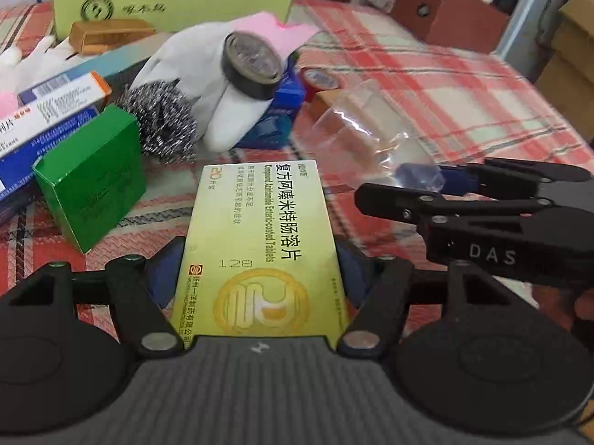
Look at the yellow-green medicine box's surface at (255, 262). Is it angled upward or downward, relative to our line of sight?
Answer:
Upward.
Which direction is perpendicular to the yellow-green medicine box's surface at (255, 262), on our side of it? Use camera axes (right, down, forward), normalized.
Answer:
x=0.01, y=-0.65, z=-0.76
